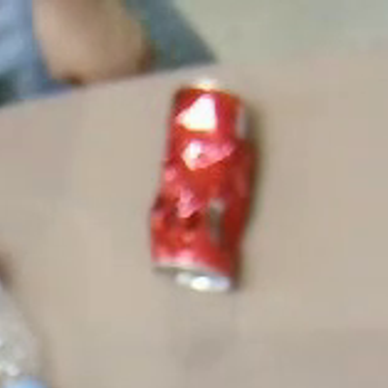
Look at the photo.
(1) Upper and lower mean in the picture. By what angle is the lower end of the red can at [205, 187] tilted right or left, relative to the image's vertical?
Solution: left by 6 deg
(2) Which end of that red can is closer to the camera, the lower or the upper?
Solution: lower
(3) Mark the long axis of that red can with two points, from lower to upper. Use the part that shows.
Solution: [192, 288] and [215, 85]
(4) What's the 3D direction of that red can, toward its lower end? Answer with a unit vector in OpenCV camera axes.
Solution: (-0.16, 0.95, -0.26)
